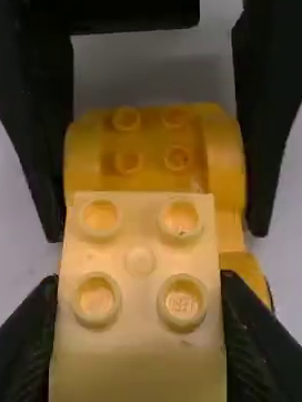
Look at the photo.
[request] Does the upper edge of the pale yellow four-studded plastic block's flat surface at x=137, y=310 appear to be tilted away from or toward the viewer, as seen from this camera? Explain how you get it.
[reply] Normal (right, down, forward): [-0.02, -0.39, -0.92]
Result: away
